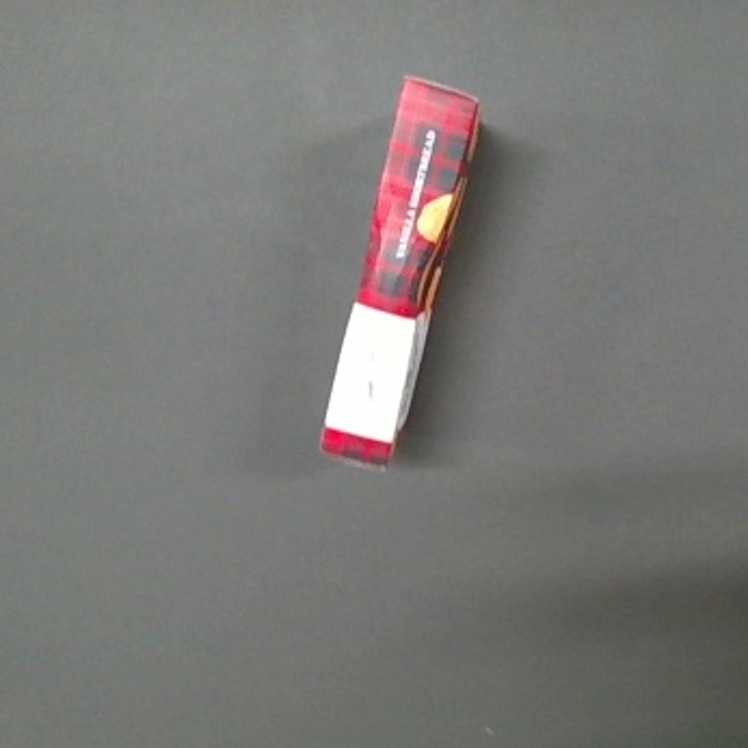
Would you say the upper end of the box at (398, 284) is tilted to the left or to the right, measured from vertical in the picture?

to the right

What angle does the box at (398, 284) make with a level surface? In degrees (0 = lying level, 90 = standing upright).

5 deg

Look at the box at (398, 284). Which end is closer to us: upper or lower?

the upper end

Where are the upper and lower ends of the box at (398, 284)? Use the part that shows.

(448, 89) and (353, 460)

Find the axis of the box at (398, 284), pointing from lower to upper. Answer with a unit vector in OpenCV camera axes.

x=0.25, y=-0.93, z=-0.28

